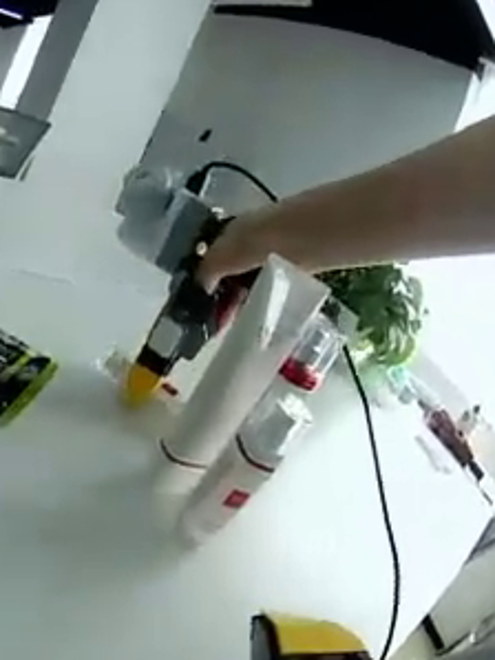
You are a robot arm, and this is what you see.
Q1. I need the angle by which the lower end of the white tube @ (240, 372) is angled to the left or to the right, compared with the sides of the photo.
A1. left by 33 degrees

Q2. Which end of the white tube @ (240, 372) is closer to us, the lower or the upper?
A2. upper

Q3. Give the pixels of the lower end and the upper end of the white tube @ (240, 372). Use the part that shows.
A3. (171, 471) and (302, 269)

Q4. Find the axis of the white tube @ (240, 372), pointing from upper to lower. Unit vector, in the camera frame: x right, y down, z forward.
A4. (-0.53, 0.82, 0.20)

